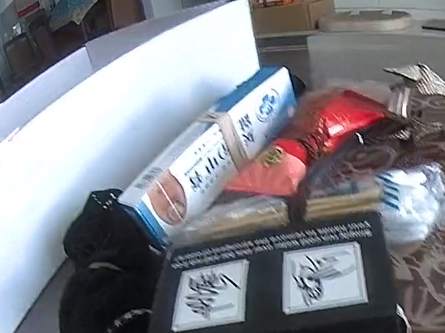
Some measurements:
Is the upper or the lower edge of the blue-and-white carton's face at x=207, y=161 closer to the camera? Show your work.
Normal (right, down, forward): x=0.68, y=0.13, z=-0.72
Result: upper
